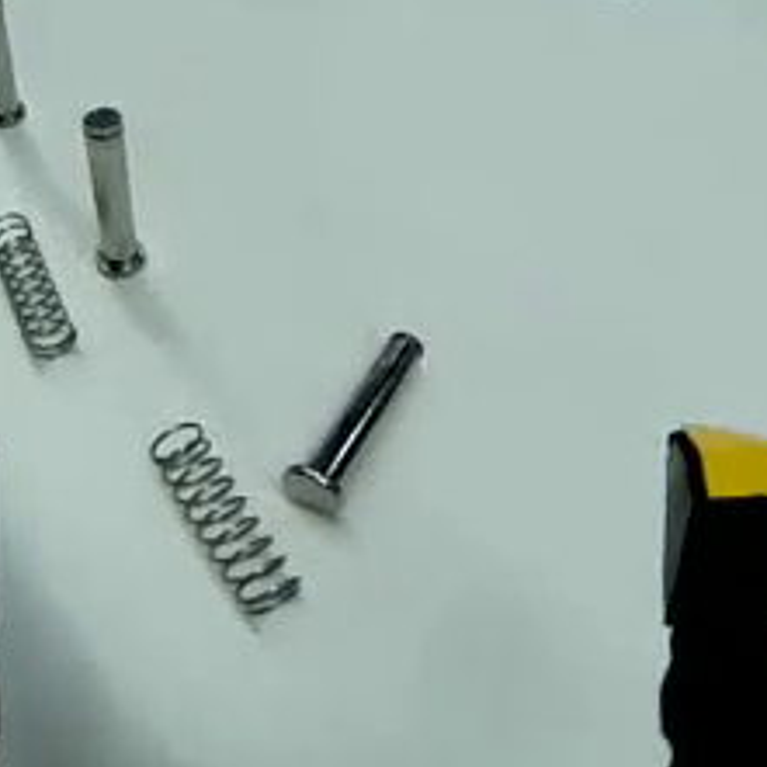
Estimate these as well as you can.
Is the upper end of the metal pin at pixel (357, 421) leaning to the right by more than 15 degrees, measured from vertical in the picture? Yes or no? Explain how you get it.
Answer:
Ends: upper (410, 334); lower (302, 506)
Result: yes
